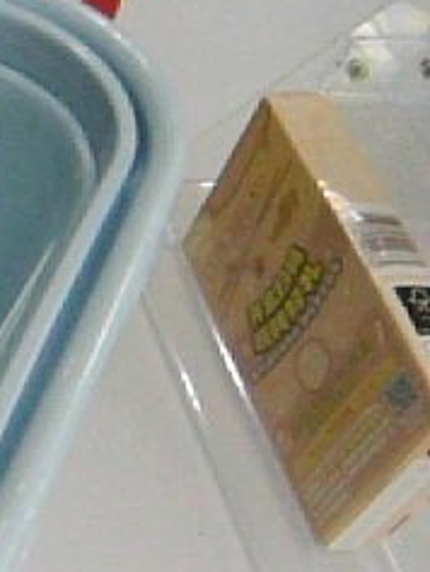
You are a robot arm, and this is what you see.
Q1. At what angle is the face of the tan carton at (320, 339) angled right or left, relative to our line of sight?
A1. Left by 56 degrees.

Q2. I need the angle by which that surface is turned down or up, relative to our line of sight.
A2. 0 degrees.

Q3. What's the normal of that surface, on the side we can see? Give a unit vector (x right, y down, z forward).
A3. [-0.87, -0.01, -0.50]

